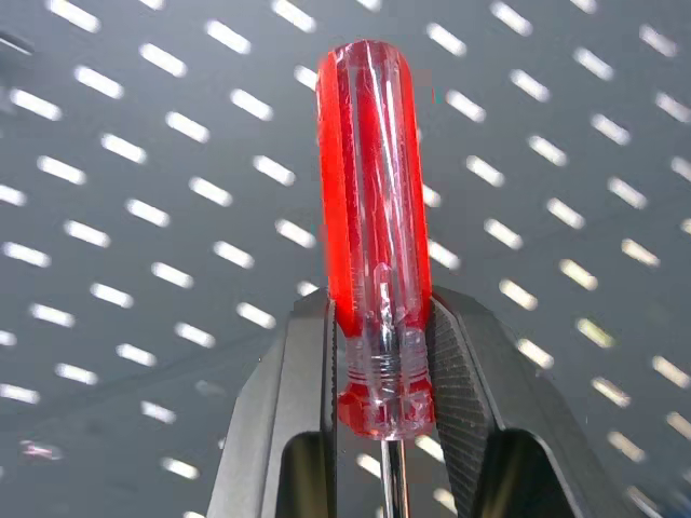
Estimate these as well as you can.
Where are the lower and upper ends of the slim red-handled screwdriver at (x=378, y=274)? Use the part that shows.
(x=399, y=517) and (x=357, y=41)

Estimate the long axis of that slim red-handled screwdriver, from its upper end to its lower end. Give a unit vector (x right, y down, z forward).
(0.09, 1.00, -0.04)

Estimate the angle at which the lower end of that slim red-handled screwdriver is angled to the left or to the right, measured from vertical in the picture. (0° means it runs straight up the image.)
right by 5°

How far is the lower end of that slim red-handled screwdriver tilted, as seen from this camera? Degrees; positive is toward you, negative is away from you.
0

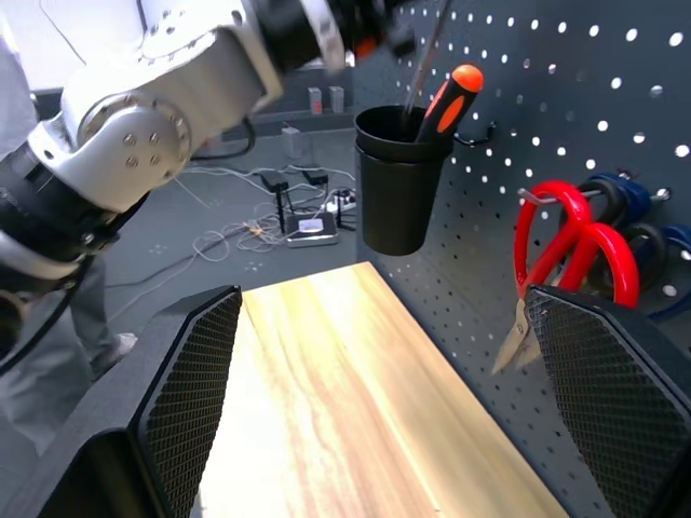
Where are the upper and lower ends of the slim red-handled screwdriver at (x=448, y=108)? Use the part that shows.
(x=476, y=67) and (x=423, y=145)

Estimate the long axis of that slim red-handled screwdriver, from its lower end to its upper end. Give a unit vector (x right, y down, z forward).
(0.44, -0.64, -0.63)

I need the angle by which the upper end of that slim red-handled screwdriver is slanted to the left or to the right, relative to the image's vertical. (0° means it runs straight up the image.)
right by 34°

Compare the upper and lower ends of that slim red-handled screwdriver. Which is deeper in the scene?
lower

